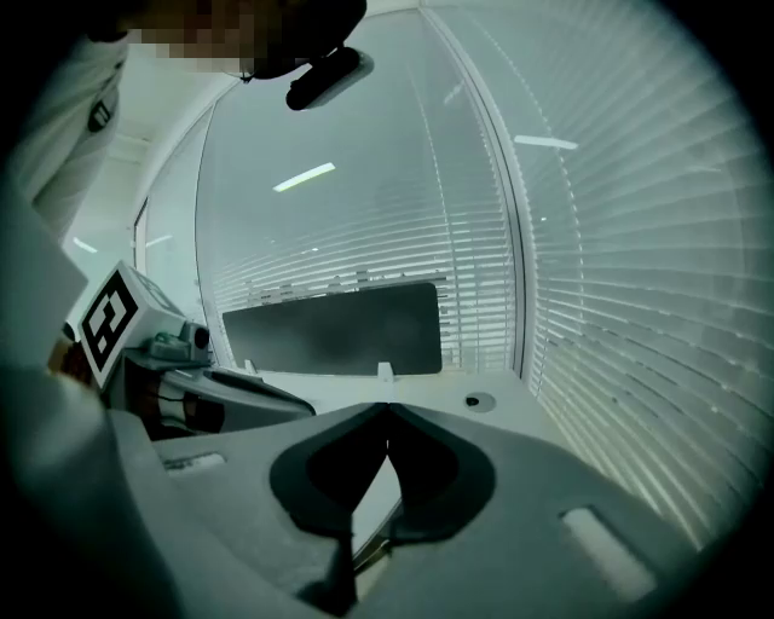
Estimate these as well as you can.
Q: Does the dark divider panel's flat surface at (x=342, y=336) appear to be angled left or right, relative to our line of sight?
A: left
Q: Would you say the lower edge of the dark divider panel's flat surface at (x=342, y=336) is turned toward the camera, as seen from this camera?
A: nope
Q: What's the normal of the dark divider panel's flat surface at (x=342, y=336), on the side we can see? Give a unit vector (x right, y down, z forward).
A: x=-0.20, y=0.20, z=-0.96
